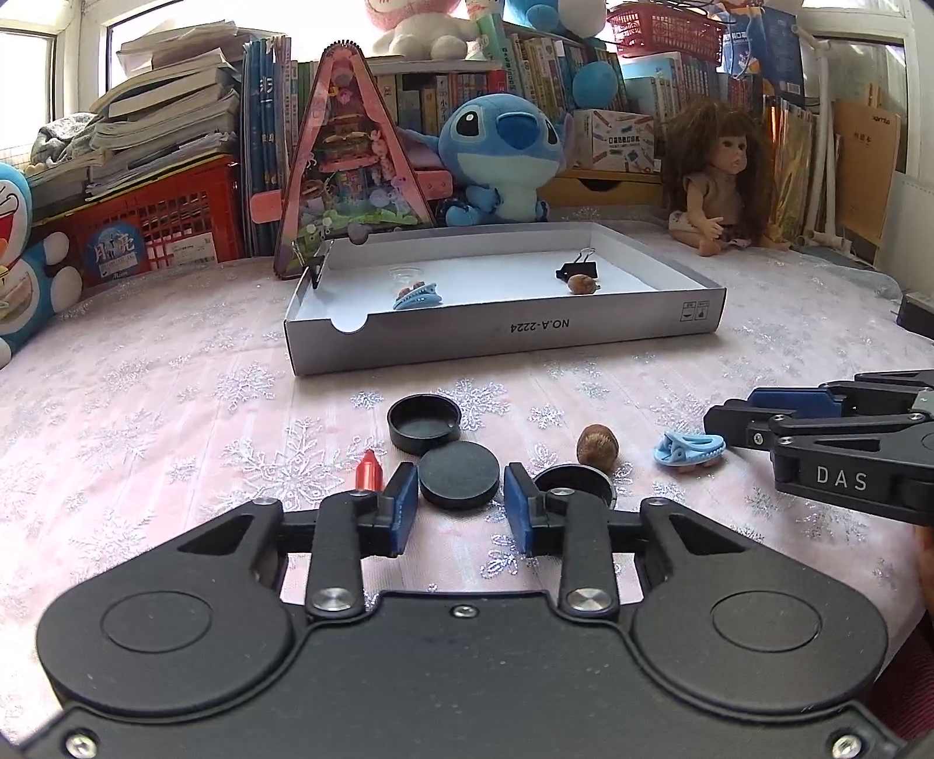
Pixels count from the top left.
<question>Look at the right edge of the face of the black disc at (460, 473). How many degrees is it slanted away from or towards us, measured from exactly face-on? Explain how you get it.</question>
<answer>Normal (right, down, forward): (-0.01, -0.80, -0.60)
Result: towards by 1 degree</answer>
